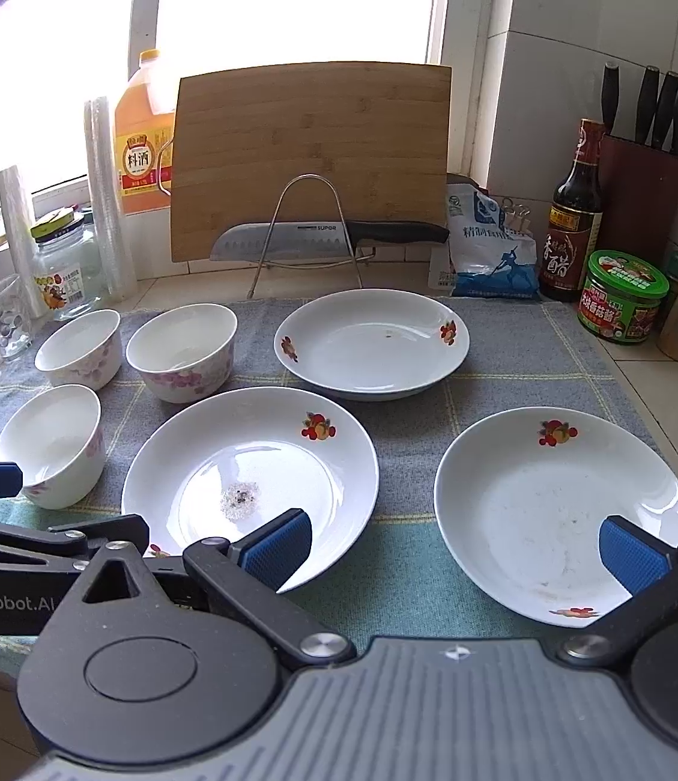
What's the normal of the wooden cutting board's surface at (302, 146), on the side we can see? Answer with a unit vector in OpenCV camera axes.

[0.01, 0.33, -0.94]

